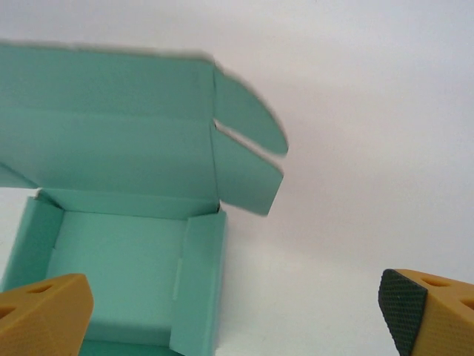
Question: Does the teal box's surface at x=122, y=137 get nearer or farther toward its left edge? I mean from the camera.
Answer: farther

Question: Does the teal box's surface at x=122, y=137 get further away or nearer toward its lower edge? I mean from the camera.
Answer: further away

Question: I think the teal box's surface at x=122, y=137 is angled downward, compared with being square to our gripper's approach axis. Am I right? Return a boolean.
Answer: true

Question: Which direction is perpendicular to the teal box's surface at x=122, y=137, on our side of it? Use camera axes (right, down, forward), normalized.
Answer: x=-0.08, y=0.90, z=-0.43

